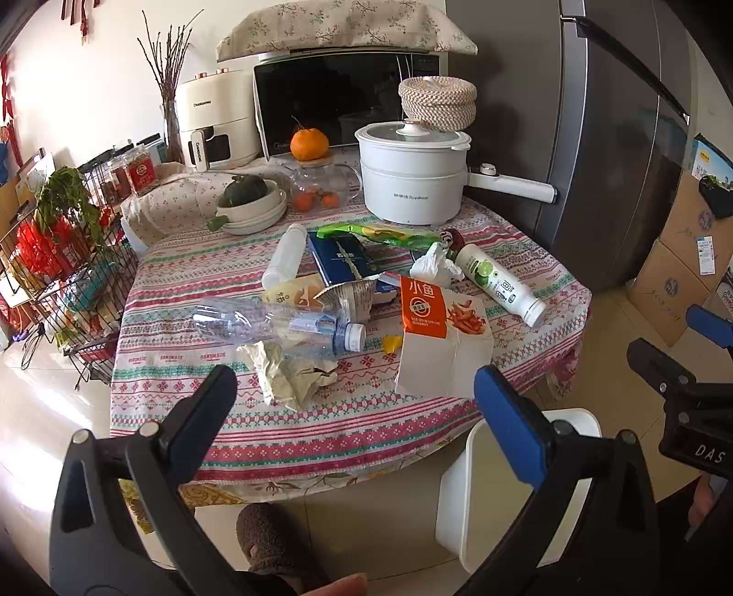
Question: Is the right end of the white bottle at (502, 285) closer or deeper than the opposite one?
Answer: closer

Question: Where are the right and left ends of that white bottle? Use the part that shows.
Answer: (542, 321) and (460, 250)

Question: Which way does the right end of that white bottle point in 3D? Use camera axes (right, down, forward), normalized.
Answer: [0.51, 0.62, -0.59]

